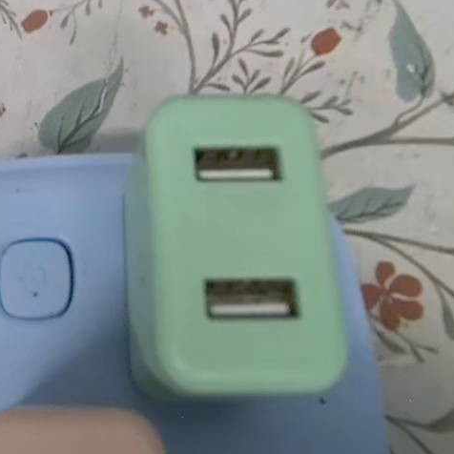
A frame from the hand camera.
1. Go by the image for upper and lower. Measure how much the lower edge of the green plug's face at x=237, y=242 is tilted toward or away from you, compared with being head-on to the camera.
14° toward
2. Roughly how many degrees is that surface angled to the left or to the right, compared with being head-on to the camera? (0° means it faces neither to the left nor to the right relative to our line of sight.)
13° right
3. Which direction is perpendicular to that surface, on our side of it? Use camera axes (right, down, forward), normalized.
[0.21, -0.26, -0.94]
